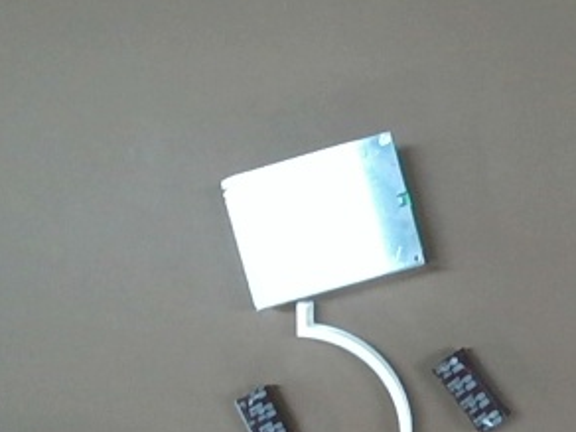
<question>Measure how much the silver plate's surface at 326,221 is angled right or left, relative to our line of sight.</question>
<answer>Left by 11 deg.</answer>
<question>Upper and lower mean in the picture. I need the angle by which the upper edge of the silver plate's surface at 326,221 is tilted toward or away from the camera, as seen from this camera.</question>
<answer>Away by 4 deg.</answer>
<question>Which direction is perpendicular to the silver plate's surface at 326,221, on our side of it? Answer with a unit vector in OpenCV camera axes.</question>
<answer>x=-0.23, y=-0.08, z=-0.97</answer>
